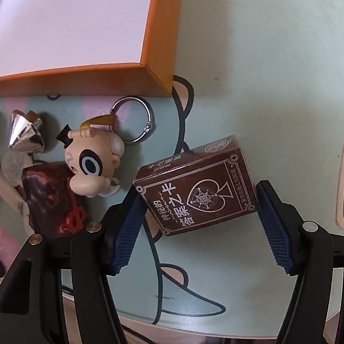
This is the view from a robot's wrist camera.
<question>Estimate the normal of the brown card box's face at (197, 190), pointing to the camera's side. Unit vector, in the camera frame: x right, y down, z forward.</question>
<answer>[-0.20, 0.39, -0.90]</answer>
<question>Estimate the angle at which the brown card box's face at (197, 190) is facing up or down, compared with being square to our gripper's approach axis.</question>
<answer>3 deg up</answer>
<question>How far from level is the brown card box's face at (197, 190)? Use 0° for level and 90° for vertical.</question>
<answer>14 deg</answer>
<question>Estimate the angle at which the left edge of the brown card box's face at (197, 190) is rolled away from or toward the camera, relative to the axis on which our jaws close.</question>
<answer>4 deg away</answer>
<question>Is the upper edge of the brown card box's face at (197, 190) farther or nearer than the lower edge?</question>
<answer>Nearer</answer>
